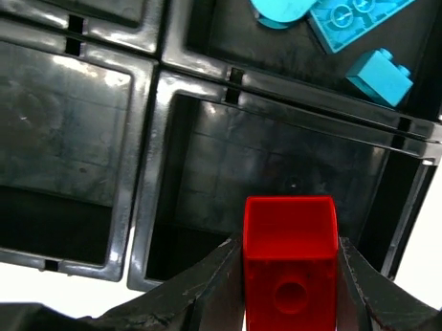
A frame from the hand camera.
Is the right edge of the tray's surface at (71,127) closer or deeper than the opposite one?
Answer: closer
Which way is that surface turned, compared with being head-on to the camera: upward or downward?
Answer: down
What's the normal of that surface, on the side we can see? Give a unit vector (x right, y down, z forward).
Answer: [-0.08, 0.23, -0.97]
